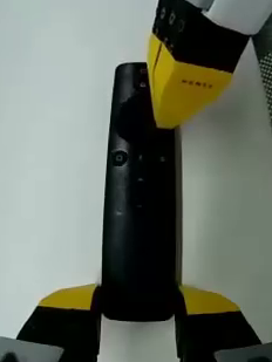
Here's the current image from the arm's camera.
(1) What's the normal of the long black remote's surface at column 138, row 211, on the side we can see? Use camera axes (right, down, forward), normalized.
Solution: [-0.02, -0.20, -0.98]
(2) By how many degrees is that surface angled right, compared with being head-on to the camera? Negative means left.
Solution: 0
